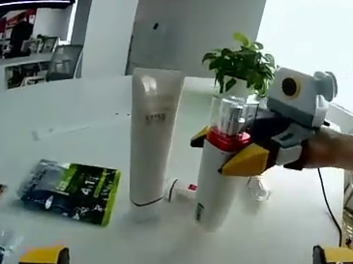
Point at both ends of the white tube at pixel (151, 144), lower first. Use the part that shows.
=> (144, 219) and (163, 69)
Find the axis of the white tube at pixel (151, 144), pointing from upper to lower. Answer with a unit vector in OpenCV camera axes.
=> [-0.17, 0.92, 0.37]
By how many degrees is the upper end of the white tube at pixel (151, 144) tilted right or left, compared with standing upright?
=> 0°.
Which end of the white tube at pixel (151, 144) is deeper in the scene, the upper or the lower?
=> The lower end.
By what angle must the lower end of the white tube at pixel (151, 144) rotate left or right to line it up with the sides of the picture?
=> Turn it right by 7°.
